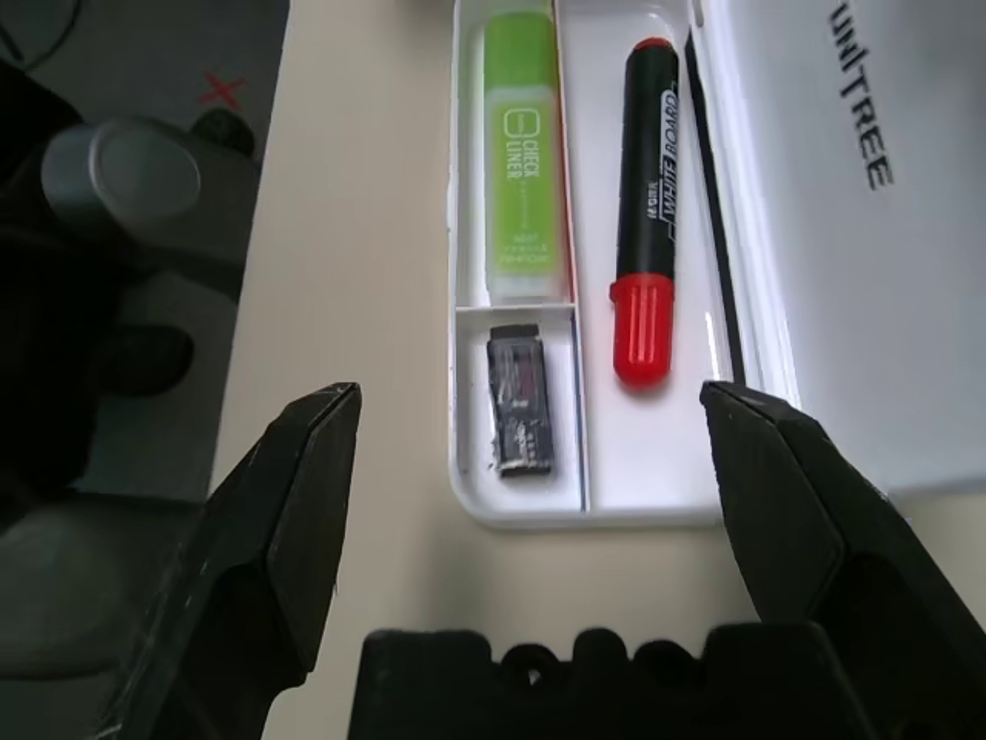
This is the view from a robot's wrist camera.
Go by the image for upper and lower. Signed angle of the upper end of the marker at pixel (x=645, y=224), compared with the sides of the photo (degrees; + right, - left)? 2
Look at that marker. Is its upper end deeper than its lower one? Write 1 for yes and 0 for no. 1
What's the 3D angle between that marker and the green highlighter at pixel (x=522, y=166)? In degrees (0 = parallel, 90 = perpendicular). 7 degrees
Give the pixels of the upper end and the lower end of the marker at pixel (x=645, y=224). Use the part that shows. (x=652, y=38) and (x=639, y=389)
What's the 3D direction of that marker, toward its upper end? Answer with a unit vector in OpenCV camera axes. x=0.11, y=-0.95, z=0.28
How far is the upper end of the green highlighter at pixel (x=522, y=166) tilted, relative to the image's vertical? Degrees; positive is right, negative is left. -2
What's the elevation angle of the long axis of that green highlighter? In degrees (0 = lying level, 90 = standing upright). 0 degrees
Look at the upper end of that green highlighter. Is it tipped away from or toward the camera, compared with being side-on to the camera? away from the camera
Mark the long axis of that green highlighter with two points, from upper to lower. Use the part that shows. (x=515, y=12) and (x=527, y=301)
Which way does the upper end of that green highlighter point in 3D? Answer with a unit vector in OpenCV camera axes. x=-0.02, y=-0.95, z=0.30
